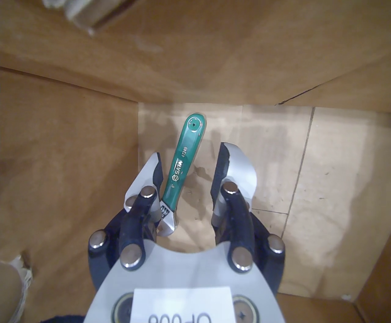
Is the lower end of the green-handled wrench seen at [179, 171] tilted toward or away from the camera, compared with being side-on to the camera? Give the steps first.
Ends: lower [159, 235]; upper [197, 112]
Axis, upper to lower (right, down, forward): [-0.30, 0.92, 0.26]
Result: Away from the camera
